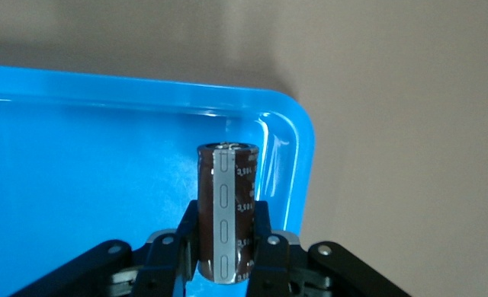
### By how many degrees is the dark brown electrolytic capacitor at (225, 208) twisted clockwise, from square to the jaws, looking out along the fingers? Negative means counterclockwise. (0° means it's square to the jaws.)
3

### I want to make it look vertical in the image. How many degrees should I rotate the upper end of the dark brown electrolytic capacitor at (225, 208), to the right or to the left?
Turn it 1° left

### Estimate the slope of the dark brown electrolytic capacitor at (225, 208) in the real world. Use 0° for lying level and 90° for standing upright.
10°

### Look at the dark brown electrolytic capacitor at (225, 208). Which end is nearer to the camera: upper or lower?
Upper

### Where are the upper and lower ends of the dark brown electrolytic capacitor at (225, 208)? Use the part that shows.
(226, 142) and (223, 283)

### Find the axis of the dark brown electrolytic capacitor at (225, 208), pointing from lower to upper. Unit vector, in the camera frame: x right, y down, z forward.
x=0.03, y=-0.99, z=-0.15

